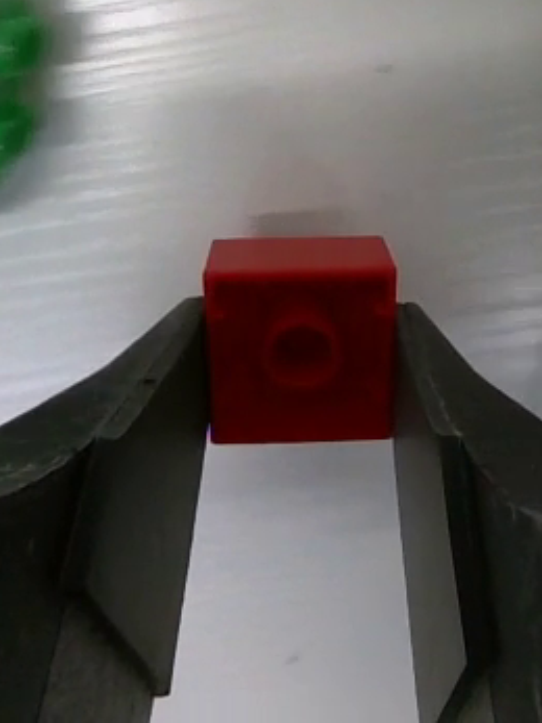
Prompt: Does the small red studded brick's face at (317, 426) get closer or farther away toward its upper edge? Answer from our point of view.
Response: Closer.

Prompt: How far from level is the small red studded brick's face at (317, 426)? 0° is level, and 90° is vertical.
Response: 1 degree.

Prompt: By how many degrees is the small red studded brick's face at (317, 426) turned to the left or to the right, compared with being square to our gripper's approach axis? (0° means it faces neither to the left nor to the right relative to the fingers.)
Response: Right by 5 degrees.

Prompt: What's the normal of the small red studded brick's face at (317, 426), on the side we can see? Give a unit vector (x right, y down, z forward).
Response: [-0.01, 0.41, -0.91]

